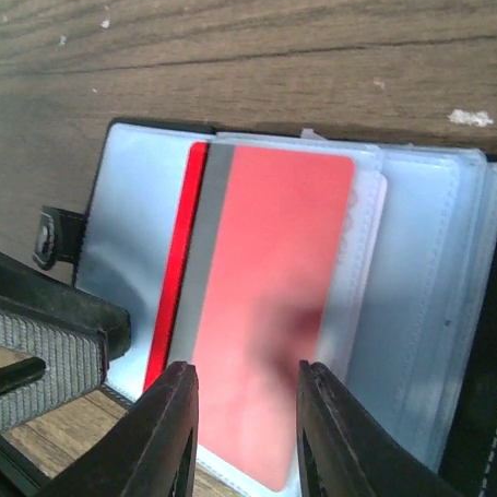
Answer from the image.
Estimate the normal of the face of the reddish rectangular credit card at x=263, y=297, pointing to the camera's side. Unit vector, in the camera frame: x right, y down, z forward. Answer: [-0.53, -0.05, -0.85]
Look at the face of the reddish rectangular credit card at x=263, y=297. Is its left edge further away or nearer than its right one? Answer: Further away
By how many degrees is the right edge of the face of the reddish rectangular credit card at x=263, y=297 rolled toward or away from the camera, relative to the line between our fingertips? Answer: Toward by 32 degrees
